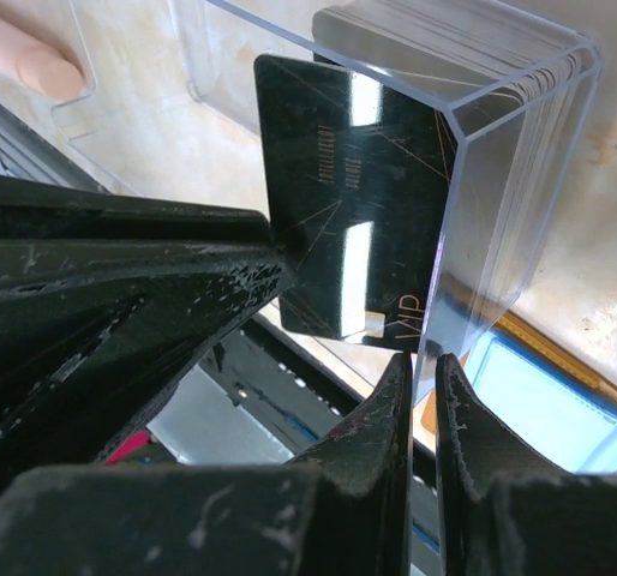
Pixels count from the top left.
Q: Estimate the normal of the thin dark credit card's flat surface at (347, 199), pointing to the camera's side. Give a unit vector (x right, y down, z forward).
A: x=-0.35, y=0.63, z=-0.70
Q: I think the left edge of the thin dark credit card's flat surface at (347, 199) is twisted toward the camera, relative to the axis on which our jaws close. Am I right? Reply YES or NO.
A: NO
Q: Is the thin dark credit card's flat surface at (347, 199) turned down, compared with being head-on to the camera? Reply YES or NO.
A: YES
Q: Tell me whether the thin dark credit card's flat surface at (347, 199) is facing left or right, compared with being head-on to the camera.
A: left
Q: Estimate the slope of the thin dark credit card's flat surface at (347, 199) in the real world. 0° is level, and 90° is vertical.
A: 28 degrees
